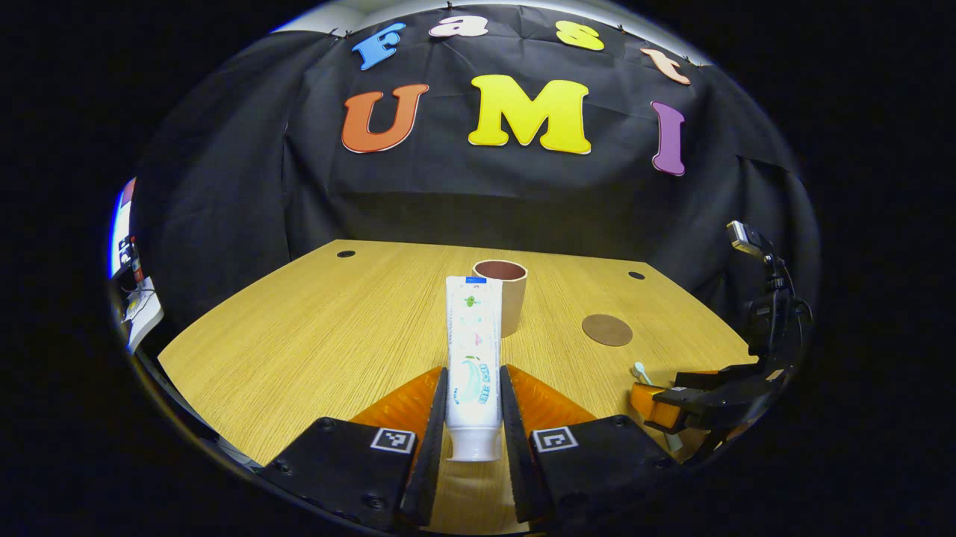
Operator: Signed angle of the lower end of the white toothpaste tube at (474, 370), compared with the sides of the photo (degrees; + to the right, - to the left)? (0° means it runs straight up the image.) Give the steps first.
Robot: Ends: lower (473, 461); upper (475, 277)
Result: -1
